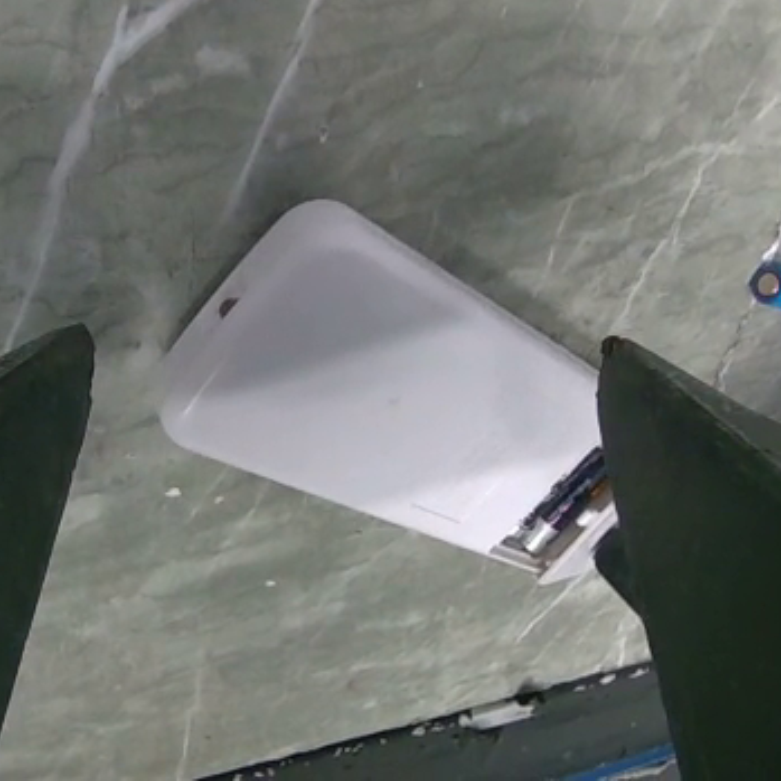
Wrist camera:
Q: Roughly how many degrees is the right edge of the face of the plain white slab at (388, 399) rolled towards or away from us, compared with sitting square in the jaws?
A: 23° away
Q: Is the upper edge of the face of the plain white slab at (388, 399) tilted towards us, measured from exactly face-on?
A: yes
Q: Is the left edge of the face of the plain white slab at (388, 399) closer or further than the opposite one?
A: closer
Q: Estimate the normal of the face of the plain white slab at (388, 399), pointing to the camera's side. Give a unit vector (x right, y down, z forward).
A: (0.39, 0.60, -0.70)
